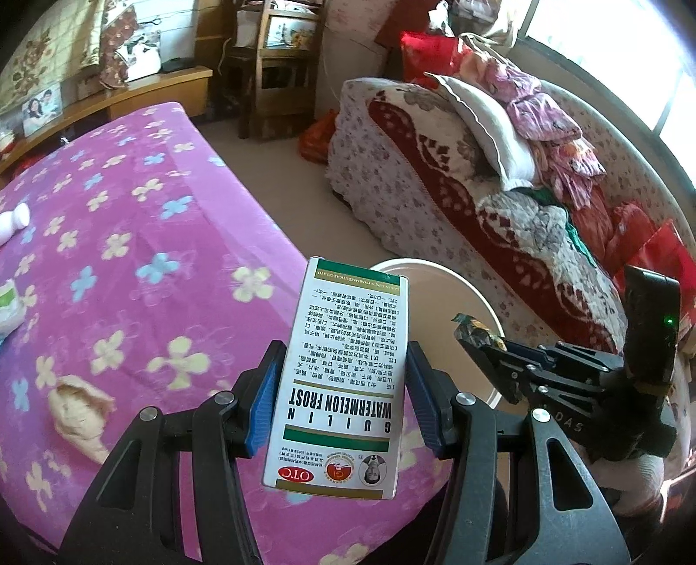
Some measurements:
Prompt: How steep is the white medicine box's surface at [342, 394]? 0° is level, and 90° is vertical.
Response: 5 degrees

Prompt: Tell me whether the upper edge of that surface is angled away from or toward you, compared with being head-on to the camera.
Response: Away

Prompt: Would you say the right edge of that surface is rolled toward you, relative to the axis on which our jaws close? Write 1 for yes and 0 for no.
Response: 0

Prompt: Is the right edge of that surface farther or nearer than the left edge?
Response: Farther

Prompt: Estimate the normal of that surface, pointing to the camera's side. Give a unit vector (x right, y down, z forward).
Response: (0.19, -0.54, -0.82)

